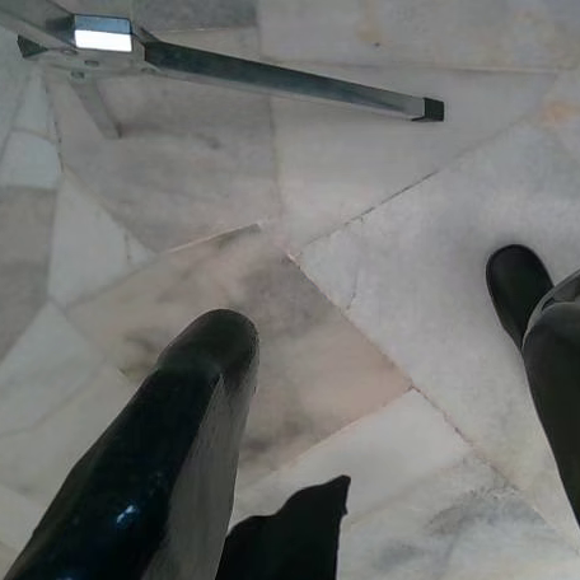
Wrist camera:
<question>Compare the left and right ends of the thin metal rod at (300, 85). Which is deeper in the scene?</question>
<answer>The right end</answer>
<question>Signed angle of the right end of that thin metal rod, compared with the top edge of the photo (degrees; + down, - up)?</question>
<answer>11</answer>
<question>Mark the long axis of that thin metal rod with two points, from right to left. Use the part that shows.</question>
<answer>(444, 114) and (144, 54)</answer>
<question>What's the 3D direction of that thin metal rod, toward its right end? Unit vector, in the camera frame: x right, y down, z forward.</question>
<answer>x=0.78, y=-0.12, z=0.61</answer>
